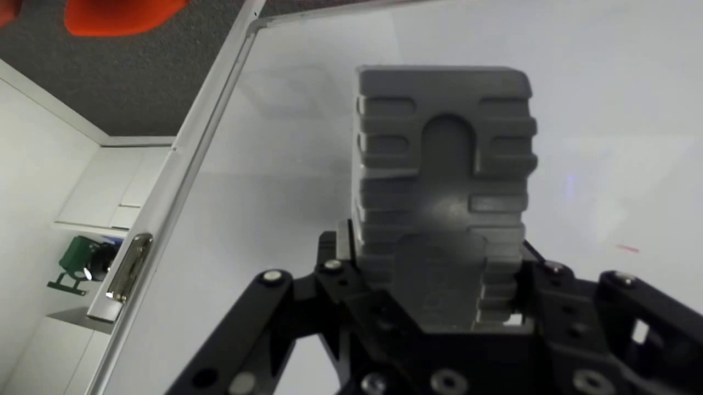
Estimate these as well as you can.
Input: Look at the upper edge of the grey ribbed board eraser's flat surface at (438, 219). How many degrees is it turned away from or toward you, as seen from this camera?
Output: 19 degrees toward
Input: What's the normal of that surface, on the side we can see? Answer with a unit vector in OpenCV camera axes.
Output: [0.02, 0.27, -0.96]
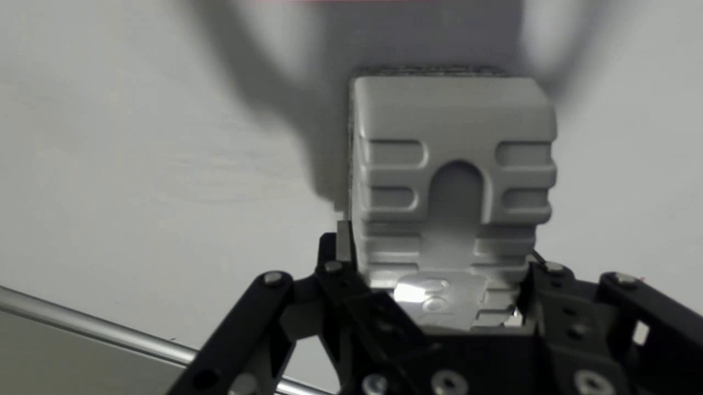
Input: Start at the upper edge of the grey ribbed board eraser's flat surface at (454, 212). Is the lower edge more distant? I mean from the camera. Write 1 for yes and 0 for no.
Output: 1
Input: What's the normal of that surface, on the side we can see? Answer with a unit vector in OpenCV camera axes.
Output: [0.02, 0.39, -0.92]
